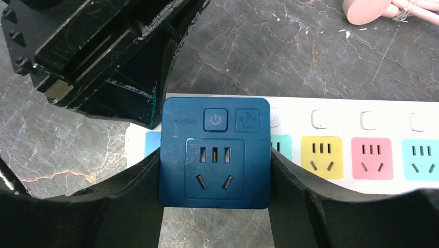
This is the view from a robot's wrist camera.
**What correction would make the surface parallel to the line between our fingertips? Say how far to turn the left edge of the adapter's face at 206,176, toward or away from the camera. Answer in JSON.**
{"turn": "toward", "degrees": 1}

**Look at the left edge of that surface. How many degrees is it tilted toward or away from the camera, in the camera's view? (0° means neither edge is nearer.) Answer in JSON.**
{"direction": "away", "degrees": 4}

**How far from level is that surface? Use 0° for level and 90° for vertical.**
4°

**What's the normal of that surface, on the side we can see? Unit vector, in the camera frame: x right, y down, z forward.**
[-0.01, -0.18, -0.98]

